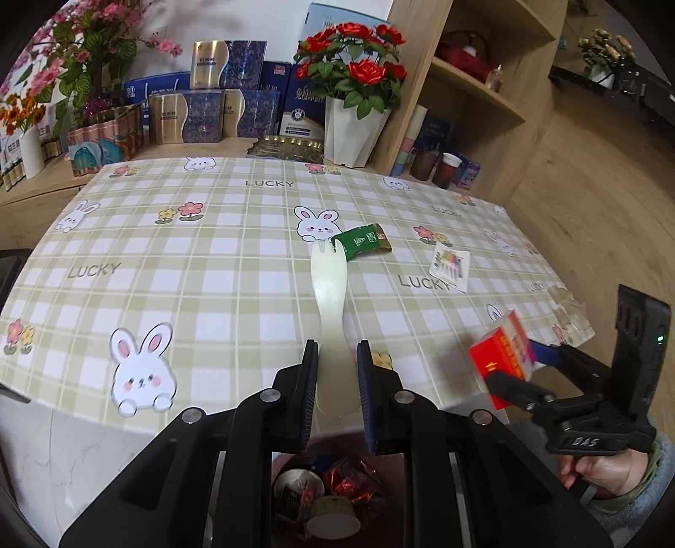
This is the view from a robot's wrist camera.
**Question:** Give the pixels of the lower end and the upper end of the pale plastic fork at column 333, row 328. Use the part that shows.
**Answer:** column 338, row 416 and column 327, row 240

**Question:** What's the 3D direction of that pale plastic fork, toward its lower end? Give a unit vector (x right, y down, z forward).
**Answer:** [0.07, 0.81, -0.59]

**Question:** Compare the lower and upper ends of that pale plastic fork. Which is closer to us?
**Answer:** lower

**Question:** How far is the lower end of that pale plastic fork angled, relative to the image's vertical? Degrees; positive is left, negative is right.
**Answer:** -4

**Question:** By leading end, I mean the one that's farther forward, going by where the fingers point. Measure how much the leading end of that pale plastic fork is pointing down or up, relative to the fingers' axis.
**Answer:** 40 degrees up

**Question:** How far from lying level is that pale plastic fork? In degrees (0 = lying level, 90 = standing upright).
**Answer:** 8 degrees

